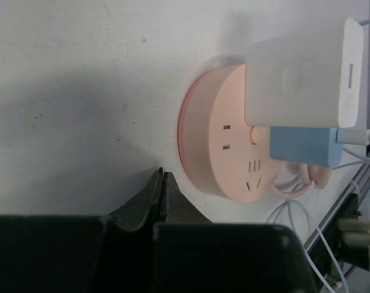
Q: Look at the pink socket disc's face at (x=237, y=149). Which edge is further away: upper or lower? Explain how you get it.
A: Normal (right, down, forward): (0.65, 0.10, -0.75)
Result: The lower edge.
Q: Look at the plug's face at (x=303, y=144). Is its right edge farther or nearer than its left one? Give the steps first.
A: Normal (right, down, forward): (-0.72, -0.08, -0.69)
Result: Nearer.
